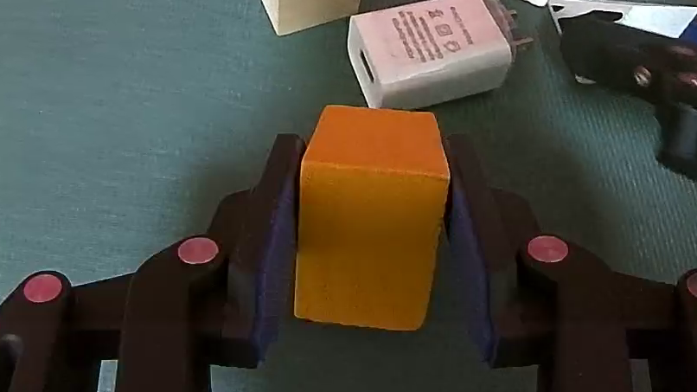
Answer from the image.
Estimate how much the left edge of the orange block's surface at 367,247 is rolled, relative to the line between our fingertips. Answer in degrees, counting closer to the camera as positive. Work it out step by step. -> Normal (right, down, forward): (-0.12, 0.46, -0.88)
Line between the fingertips: (1.00, 0.01, -0.04)
Result: -4
